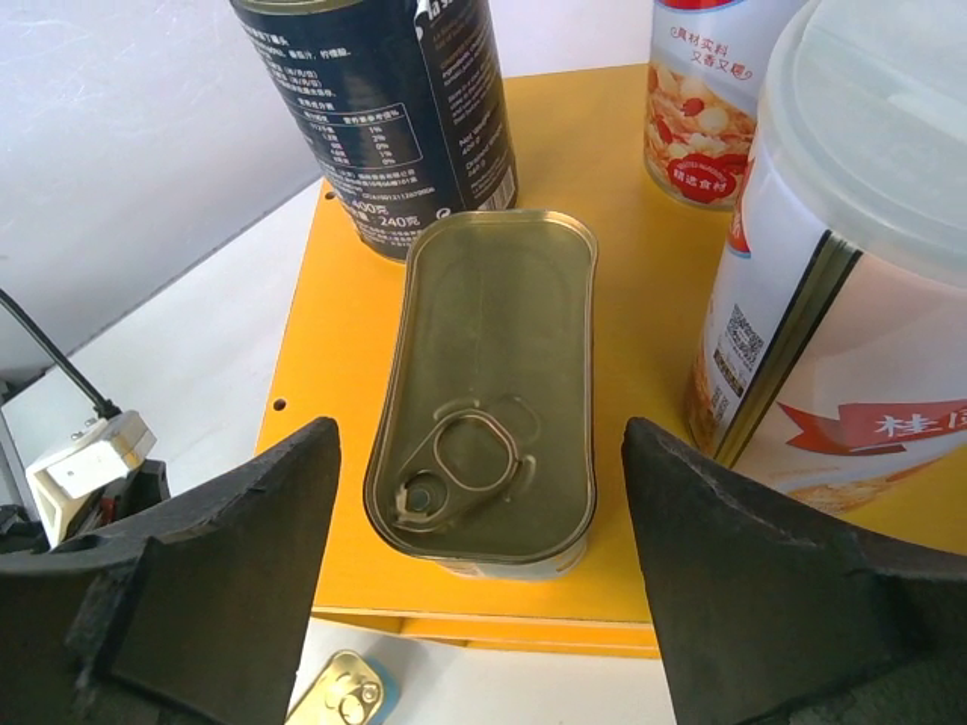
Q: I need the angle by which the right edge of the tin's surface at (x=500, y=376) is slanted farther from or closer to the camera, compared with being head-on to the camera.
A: closer by 8 degrees
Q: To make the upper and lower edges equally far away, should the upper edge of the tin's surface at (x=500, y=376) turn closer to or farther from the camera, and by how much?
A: turn it closer to the camera by 25 degrees
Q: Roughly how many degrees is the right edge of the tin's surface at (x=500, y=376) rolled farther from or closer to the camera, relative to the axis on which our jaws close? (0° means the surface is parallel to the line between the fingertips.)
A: closer by 9 degrees
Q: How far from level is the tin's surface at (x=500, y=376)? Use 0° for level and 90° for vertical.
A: 2 degrees
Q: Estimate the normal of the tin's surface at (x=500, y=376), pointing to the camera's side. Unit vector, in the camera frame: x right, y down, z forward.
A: (-0.15, -0.44, -0.89)
